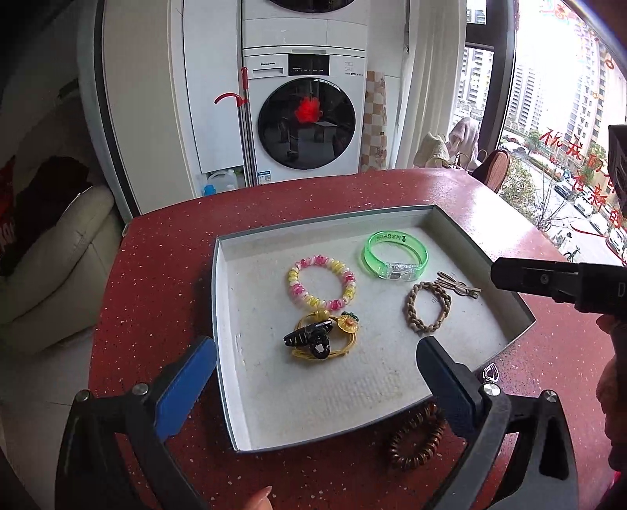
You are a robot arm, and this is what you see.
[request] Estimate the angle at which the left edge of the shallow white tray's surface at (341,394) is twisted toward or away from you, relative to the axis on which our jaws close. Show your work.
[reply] Normal (right, down, forward): [0.00, -0.72, -0.69]
Line between the fingertips: [1.00, 0.01, 0.00]
Result: away by 1 deg
